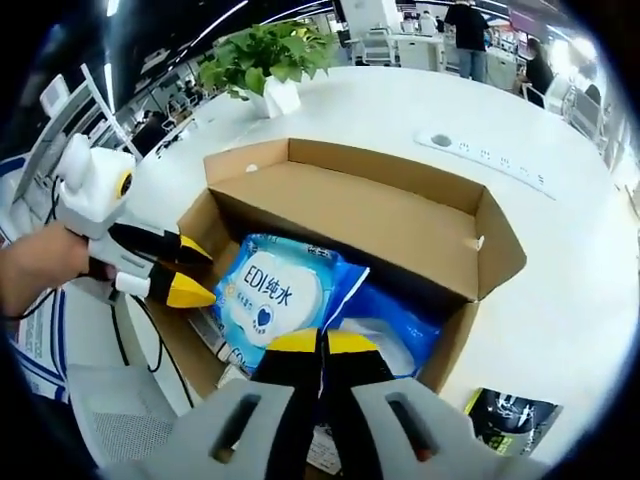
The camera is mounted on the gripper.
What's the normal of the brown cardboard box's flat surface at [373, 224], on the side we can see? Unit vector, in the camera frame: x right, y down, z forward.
x=0.04, y=-0.83, z=-0.55

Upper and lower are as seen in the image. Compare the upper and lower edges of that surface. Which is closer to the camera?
lower

